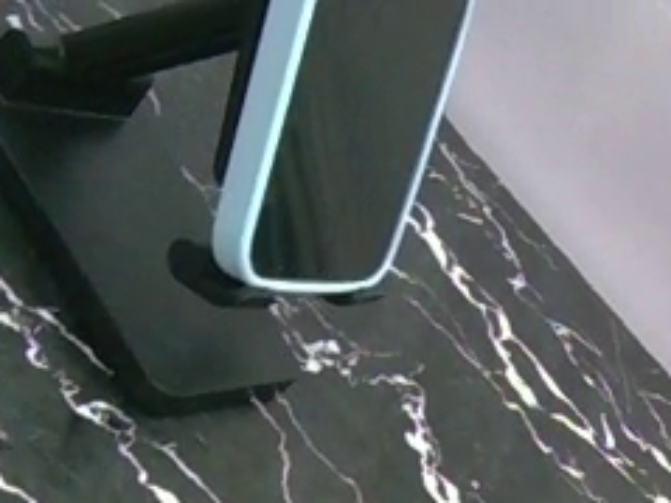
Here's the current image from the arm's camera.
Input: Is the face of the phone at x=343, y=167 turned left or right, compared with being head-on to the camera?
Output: Right
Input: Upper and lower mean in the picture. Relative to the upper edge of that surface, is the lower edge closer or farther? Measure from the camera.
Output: Farther
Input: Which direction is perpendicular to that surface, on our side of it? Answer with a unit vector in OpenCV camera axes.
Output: [0.76, 0.42, -0.50]
